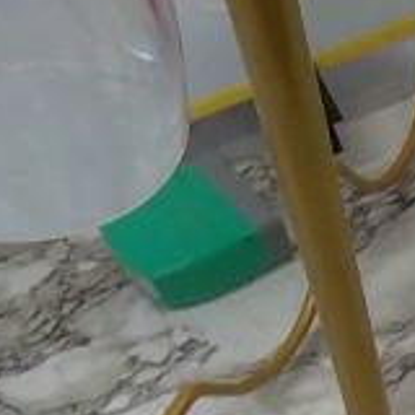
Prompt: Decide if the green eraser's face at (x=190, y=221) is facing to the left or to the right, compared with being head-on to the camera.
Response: to the left

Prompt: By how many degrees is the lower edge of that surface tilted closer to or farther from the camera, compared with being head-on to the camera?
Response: 39 degrees closer to the camera

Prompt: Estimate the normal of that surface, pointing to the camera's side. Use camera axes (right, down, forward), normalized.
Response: x=-0.25, y=-0.62, z=-0.74

